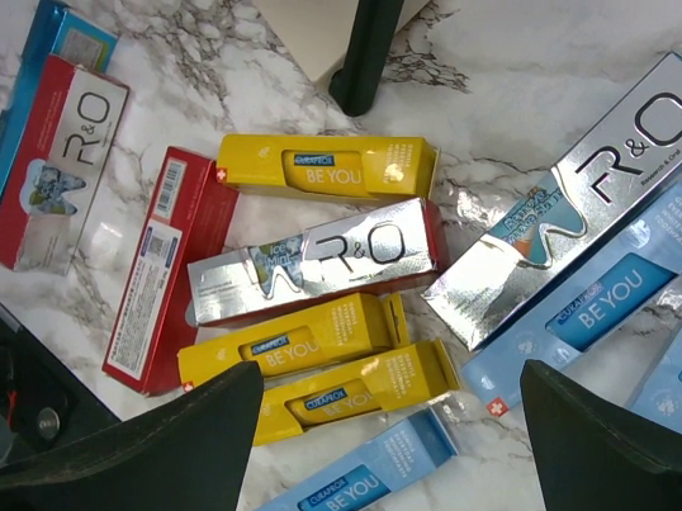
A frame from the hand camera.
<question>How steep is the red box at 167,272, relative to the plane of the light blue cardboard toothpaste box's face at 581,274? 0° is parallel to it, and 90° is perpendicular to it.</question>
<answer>1 degree</answer>
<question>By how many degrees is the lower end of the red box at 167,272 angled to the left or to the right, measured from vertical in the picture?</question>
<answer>17 degrees left</answer>
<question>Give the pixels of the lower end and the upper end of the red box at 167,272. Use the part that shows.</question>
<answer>131,391 and 203,157</answer>
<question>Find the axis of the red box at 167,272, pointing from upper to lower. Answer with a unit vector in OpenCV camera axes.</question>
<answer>[-0.32, 0.95, 0.03]</answer>
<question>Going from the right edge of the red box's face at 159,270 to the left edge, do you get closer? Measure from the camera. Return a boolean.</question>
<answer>false</answer>
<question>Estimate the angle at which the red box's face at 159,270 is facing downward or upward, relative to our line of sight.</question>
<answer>6 degrees up</answer>
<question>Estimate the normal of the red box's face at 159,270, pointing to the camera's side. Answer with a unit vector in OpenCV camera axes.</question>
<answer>[-0.47, -0.11, -0.88]</answer>
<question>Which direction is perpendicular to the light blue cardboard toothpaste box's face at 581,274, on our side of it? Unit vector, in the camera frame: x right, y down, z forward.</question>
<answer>[-0.46, -0.12, -0.88]</answer>
